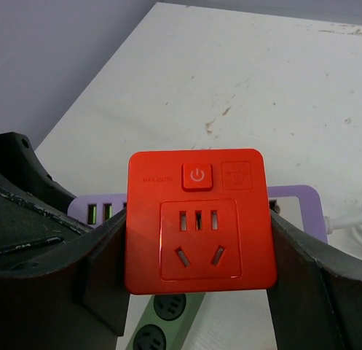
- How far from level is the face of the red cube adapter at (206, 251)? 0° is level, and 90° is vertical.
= 22 deg
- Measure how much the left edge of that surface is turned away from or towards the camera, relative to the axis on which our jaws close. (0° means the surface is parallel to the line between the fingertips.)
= 0 deg
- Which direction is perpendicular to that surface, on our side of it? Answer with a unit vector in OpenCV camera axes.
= (-0.07, -0.28, -0.96)
